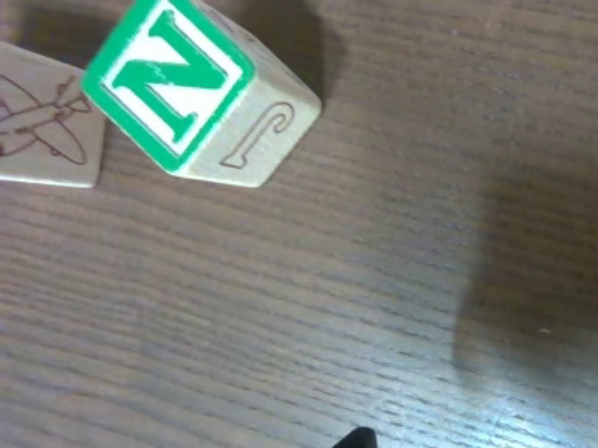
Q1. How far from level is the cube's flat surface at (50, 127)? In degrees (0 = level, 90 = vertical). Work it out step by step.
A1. Normal (right, down, forward): x=0.86, y=0.21, z=-0.47
Up: x=-0.47, y=-0.01, z=-0.88
Result: 90 degrees

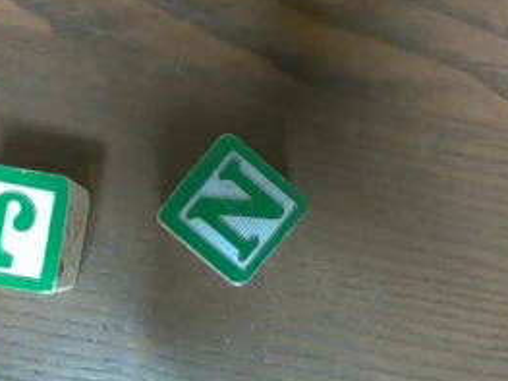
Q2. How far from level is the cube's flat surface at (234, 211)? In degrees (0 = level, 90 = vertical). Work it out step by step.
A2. Normal (right, down, forward): x=0.11, y=-0.12, z=-0.99
Up: x=0.09, y=-0.11, z=-0.99
Result: 1 degree

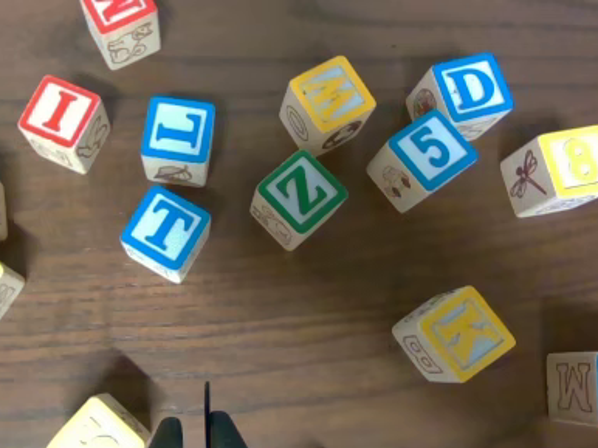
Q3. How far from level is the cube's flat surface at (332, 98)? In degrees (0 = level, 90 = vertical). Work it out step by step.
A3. Normal (right, down, forward): x=0.21, y=-0.26, z=-0.94
Up: x=0.20, y=-0.29, z=-0.94
Result: 2 degrees

